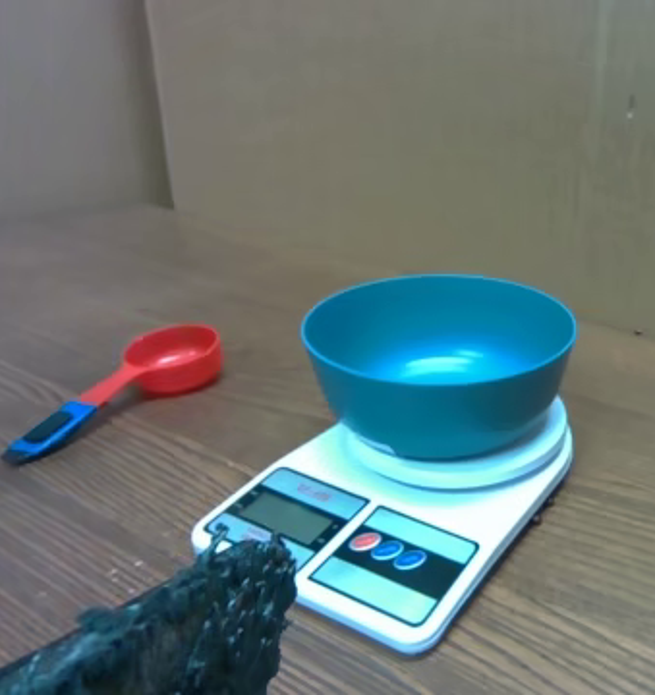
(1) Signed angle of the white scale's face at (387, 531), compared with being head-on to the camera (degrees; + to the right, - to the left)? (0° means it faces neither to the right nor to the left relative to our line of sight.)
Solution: -11
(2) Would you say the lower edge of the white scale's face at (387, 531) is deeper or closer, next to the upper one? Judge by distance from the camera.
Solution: closer
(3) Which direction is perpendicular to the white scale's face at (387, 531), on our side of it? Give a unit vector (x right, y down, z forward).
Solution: x=-0.14, y=-0.86, z=-0.49
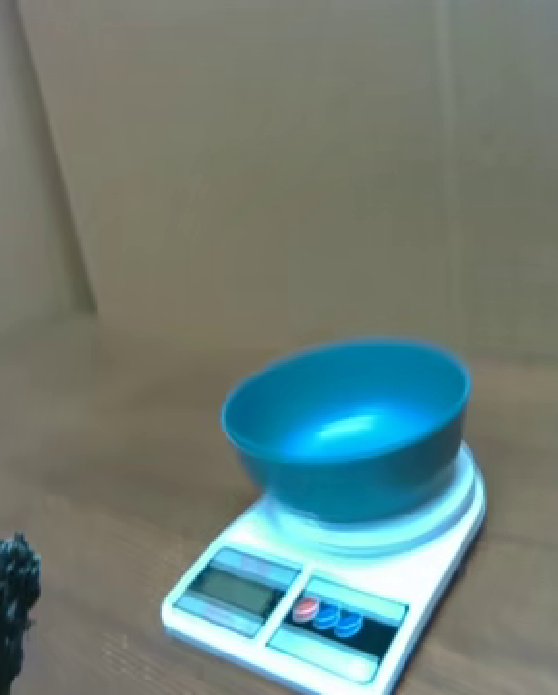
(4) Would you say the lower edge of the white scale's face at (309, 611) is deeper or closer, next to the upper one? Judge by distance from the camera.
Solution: closer
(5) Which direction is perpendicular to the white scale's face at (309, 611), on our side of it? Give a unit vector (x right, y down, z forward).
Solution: x=-0.24, y=-0.87, z=-0.44
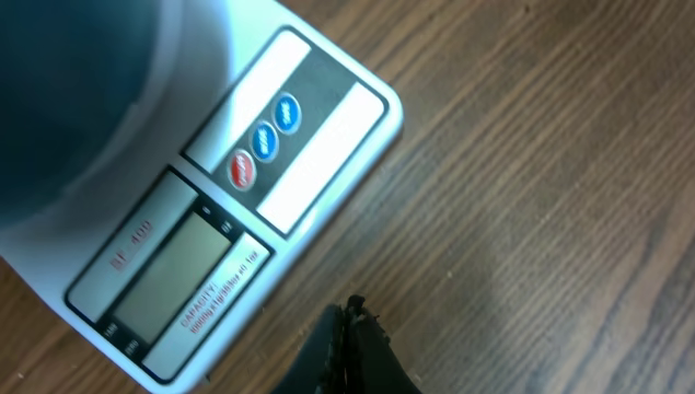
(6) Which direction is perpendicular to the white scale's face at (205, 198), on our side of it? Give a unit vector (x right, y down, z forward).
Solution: x=-0.04, y=-0.07, z=-1.00
